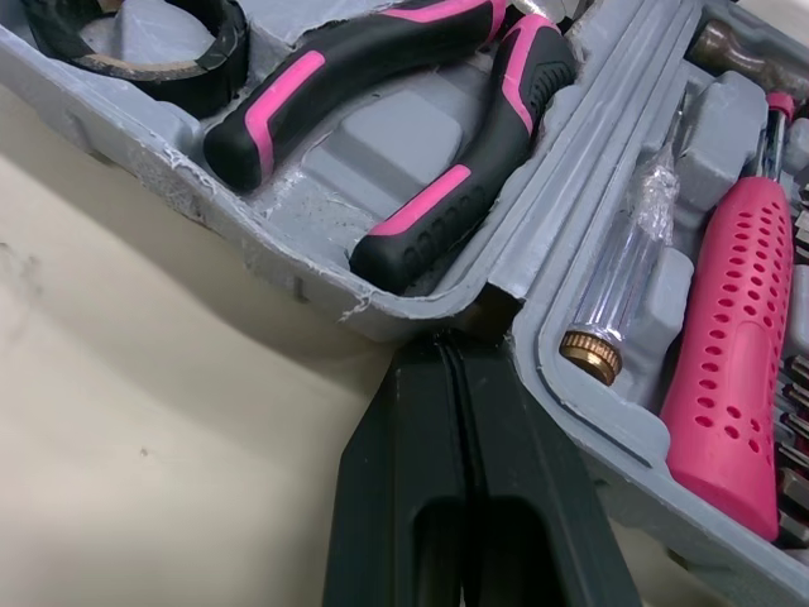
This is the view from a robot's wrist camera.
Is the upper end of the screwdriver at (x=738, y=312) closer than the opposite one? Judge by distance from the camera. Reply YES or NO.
NO

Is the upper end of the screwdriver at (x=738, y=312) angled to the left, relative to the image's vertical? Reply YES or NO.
NO

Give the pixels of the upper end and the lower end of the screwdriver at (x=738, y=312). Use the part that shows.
(x=778, y=93) and (x=698, y=518)

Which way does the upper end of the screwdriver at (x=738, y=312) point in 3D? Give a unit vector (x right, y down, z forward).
x=0.50, y=-0.67, z=0.55

